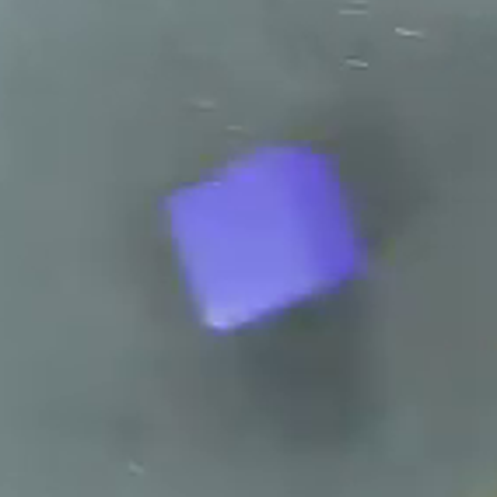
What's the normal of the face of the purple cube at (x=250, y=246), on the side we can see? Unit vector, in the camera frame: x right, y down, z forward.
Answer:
[-0.39, 0.06, -0.92]
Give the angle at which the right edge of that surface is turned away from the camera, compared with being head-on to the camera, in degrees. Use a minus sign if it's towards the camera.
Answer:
-23
